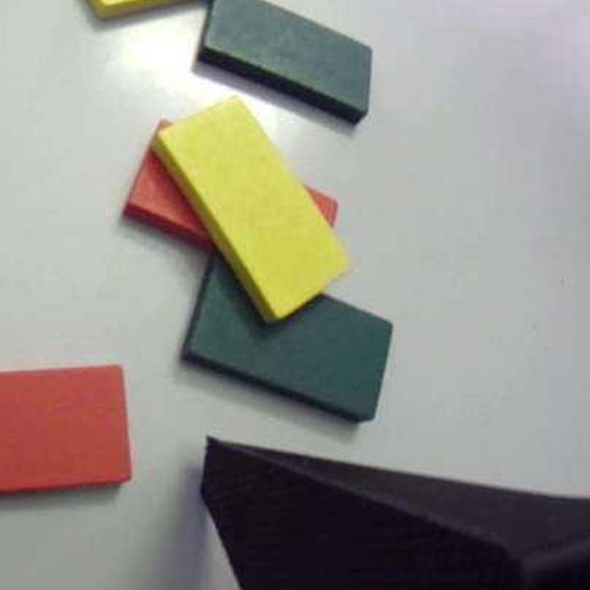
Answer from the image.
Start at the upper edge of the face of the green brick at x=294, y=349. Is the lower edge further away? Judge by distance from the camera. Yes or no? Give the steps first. Normal (right, down, forward): [0.45, -0.22, -0.87]
Result: no
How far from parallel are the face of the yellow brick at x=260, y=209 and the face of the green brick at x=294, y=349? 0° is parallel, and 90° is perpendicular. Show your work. Normal (right, down, forward): [0.46, -0.23, -0.86]
Other normal: [0.45, -0.22, -0.87]
Result: 1 deg
